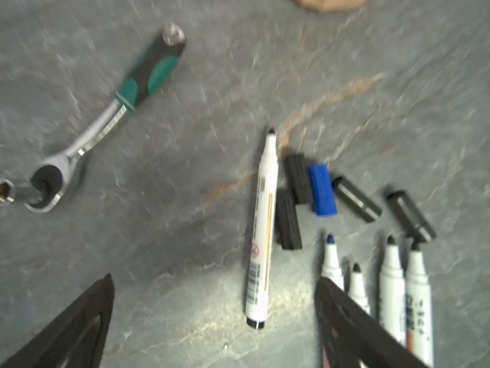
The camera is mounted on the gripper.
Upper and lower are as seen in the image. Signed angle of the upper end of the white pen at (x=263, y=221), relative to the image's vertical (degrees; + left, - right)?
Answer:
-5
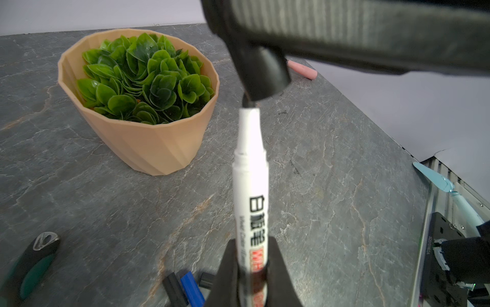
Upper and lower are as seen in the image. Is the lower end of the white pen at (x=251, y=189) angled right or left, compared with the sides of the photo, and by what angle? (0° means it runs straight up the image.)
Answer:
0°
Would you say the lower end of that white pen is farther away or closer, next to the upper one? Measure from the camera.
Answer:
farther away
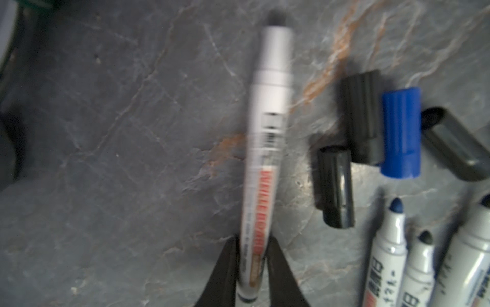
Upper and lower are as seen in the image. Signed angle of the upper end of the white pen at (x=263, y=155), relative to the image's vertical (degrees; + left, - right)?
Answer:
-7
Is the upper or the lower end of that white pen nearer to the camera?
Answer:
upper
